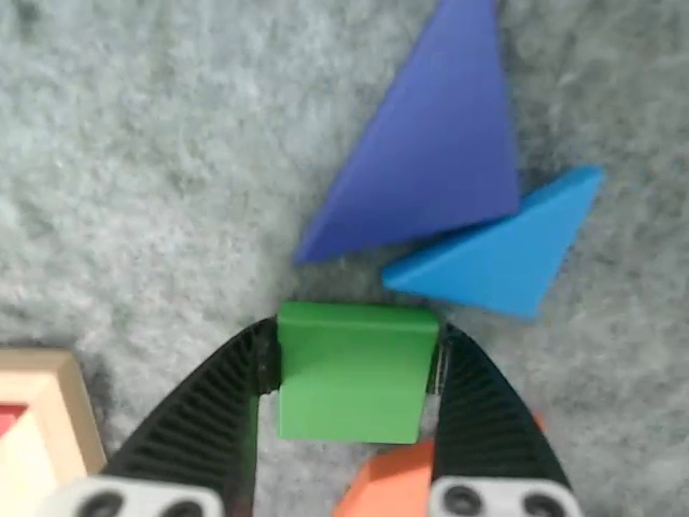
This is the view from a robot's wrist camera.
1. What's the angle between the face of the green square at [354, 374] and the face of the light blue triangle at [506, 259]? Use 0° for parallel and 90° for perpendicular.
1 deg
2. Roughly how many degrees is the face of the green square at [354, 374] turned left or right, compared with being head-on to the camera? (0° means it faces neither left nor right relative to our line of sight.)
1 deg left
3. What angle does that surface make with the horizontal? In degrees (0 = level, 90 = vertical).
0 deg
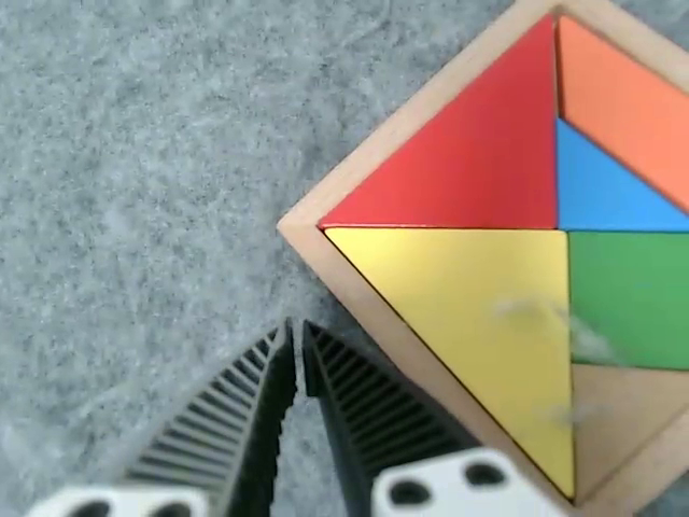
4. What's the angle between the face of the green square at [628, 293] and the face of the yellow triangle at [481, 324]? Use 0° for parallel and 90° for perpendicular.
1 deg
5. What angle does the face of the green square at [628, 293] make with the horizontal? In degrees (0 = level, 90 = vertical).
1 deg
